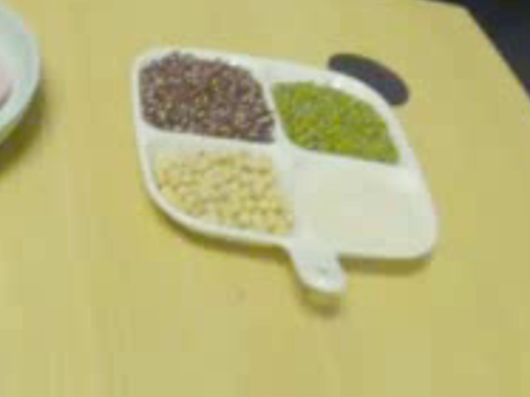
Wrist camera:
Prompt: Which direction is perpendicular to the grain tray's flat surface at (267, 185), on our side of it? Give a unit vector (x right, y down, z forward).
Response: x=0.30, y=-0.67, z=-0.68

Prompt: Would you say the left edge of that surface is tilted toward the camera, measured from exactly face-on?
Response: Yes.

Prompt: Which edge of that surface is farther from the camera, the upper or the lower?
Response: Upper.

